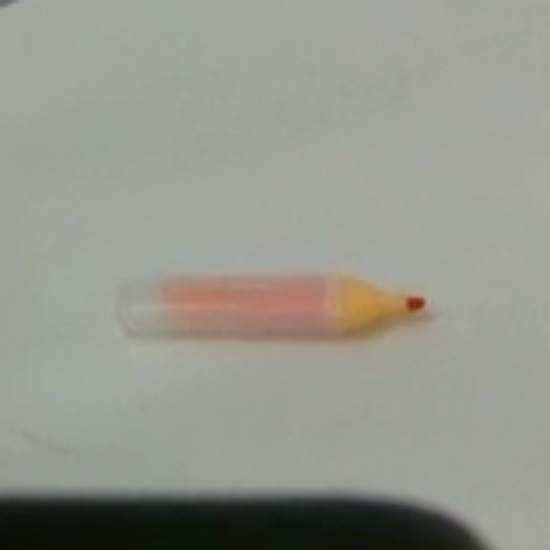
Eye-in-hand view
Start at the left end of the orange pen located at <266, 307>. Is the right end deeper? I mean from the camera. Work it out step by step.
Ends: right <425, 308>; left <119, 306>
Axis, left to right (right, down, forward): x=0.99, y=-0.04, z=-0.14
Result: No.
